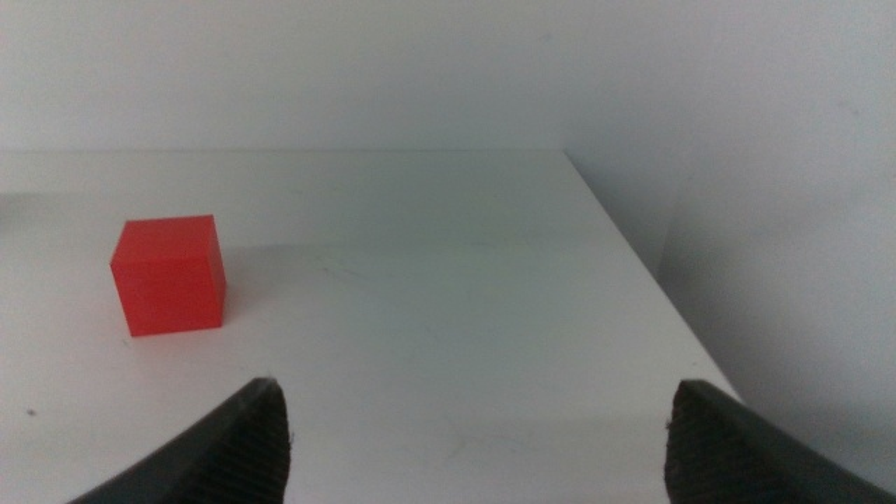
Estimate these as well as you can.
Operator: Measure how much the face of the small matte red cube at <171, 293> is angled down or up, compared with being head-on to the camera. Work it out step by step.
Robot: Normal (right, down, forward): [0.24, 0.55, -0.80]
Result: 37° down
